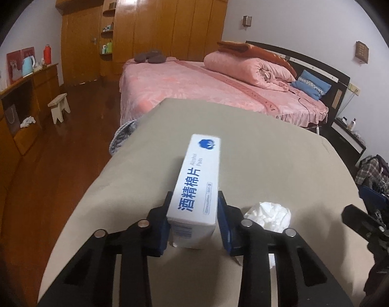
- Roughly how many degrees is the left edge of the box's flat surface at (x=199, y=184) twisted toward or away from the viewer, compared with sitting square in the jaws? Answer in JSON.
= {"direction": "toward", "degrees": 4}
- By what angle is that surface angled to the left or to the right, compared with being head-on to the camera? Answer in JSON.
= {"direction": "right", "degrees": 8}
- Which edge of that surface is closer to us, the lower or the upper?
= Lower.
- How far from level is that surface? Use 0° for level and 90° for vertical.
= 4°.
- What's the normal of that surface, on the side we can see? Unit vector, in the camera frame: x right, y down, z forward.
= [0.08, -0.79, -0.61]
